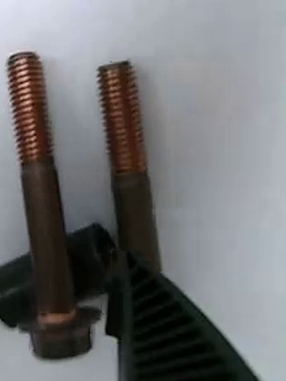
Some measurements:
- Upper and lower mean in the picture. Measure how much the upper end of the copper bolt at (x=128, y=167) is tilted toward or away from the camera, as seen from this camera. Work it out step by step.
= Ends: upper (x=114, y=62); lower (x=142, y=271)
Axis, lower to upper (right, down, forward): (-0.12, -0.96, -0.26)
Result: 13 degrees toward the camera
